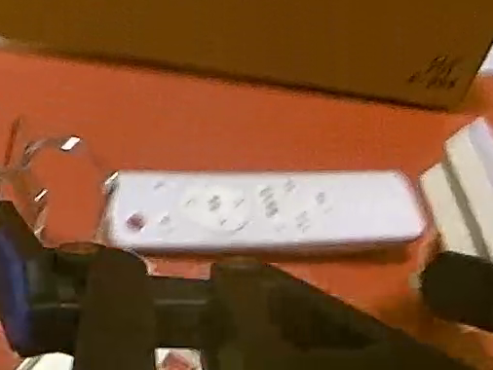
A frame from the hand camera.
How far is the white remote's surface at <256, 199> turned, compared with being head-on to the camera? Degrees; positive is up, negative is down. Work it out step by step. Normal (right, down, forward): x=0.30, y=-0.64, z=-0.71
Result: 41
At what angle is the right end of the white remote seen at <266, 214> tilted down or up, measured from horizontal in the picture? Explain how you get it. Ends: right <429, 211>; left <101, 211>
Result: 0°
